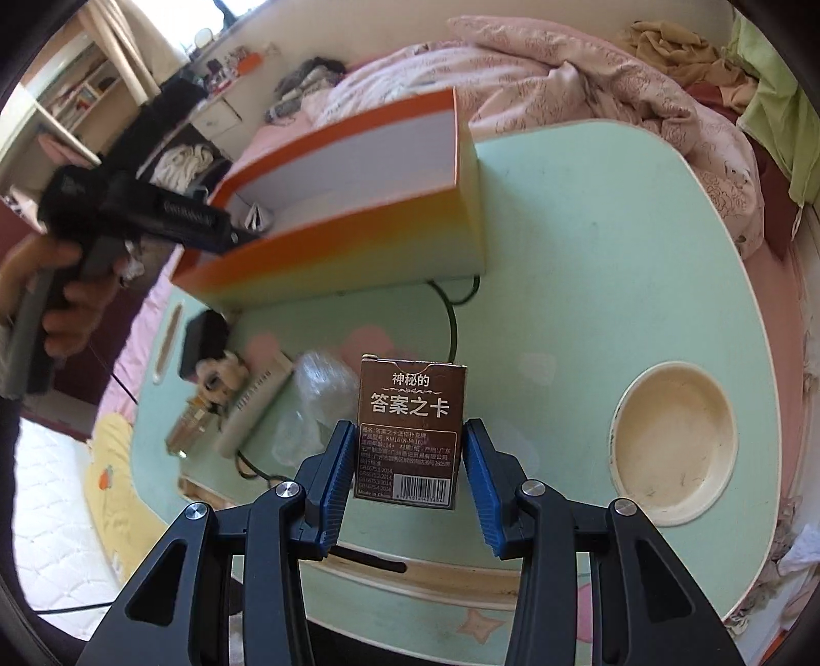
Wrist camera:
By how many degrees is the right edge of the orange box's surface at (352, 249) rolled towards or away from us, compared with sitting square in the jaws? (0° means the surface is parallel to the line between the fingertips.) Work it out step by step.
Normal (right, down, forward): [-0.09, 0.91, -0.42]
Line between the fingertips: [1.00, 0.00, 0.00]
Result: towards us by 5°

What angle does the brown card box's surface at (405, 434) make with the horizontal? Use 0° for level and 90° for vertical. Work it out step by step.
Normal (right, down, forward): [-0.15, -0.21, -0.97]
Up: [-0.35, -0.39, -0.85]
Result: 17°

